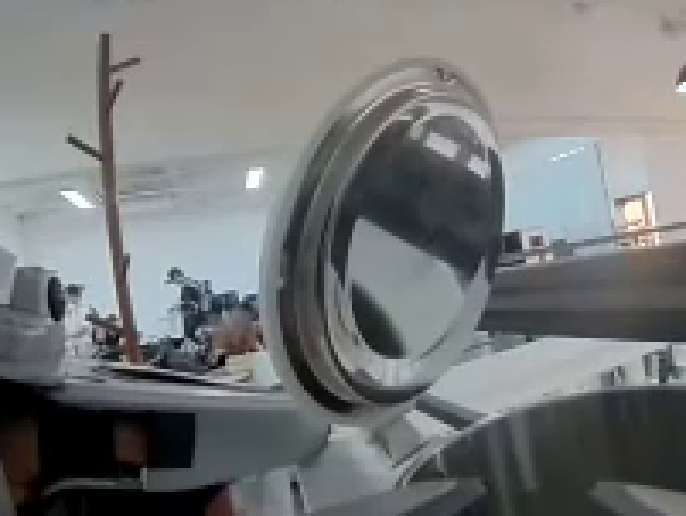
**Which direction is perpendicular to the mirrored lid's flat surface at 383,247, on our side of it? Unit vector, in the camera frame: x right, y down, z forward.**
(0.71, 0.24, -0.67)

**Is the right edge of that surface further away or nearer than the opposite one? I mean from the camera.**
further away

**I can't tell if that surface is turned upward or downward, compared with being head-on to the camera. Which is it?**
downward

